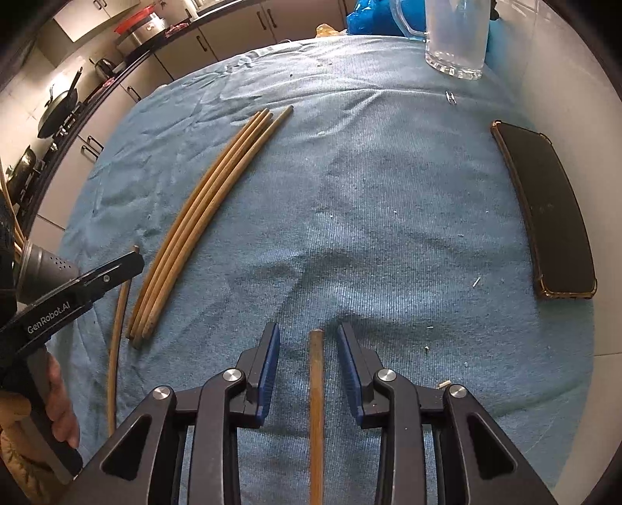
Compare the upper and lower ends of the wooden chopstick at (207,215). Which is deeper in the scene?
the upper end
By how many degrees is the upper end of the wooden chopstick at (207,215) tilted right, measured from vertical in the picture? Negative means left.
33
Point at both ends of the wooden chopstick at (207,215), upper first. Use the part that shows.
(292,106) and (144,337)
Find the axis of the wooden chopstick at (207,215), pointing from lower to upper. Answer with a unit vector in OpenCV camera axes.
x=0.46, y=-0.85, z=0.24
